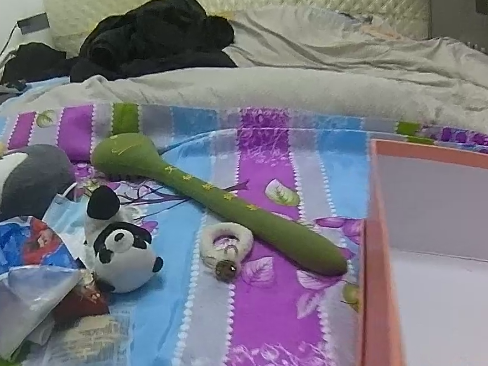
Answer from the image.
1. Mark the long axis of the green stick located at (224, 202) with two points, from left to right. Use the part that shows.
(99, 138) and (344, 274)
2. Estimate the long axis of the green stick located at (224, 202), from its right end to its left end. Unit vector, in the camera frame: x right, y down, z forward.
(-0.69, -0.33, 0.64)
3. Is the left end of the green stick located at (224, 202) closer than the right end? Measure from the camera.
nope
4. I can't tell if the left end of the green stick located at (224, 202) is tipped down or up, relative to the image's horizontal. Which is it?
up
